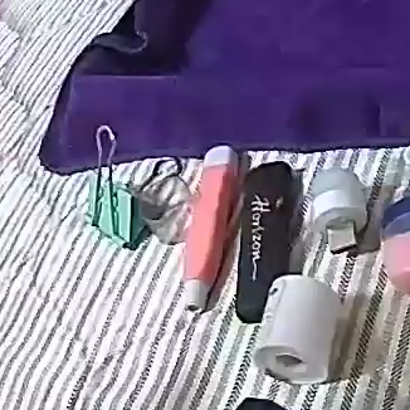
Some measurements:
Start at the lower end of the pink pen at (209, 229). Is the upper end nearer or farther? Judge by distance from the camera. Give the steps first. Ends: upper (226, 146); lower (194, 312)
Axis, lower to upper (right, down, forward): (0.18, -0.78, 0.60)
Result: Farther.
